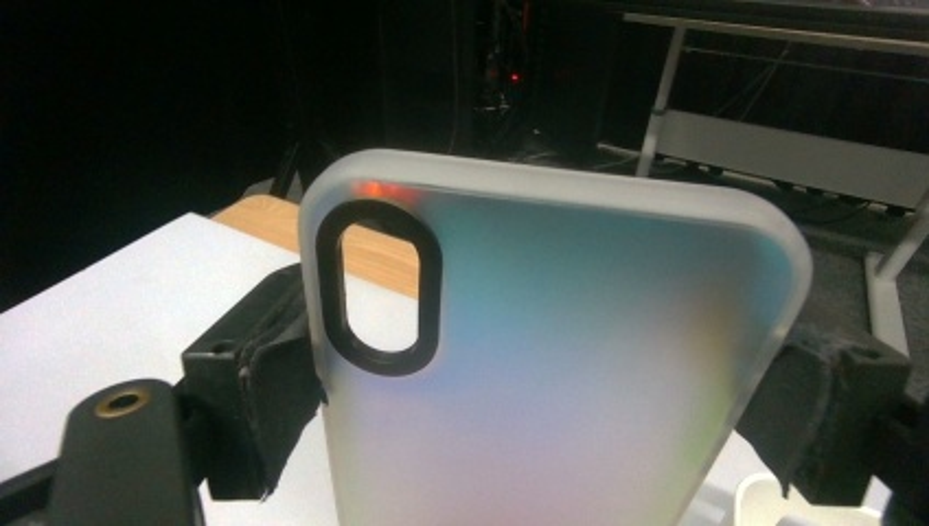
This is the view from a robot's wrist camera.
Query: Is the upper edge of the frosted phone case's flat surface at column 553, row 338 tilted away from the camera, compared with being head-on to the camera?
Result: no
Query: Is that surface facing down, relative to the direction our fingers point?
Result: yes
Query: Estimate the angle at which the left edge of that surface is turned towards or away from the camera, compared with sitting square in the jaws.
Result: away by 6°
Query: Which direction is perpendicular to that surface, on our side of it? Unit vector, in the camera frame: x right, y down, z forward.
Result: (-0.09, 0.48, -0.87)
